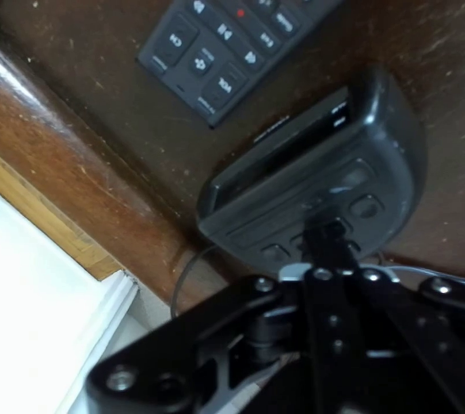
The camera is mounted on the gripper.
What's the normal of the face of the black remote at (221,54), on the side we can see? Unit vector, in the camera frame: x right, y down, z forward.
(-0.31, 0.63, -0.71)

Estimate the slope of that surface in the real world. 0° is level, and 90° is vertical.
5°.

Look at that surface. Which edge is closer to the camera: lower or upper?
Upper.

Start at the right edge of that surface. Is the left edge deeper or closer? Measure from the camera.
Deeper.

